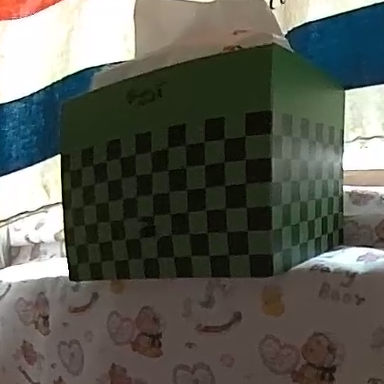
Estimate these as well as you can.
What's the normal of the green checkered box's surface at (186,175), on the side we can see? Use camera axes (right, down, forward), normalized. x=-0.57, y=0.06, z=-0.82
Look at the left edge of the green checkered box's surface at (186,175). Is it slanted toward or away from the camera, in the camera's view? Away from the camera
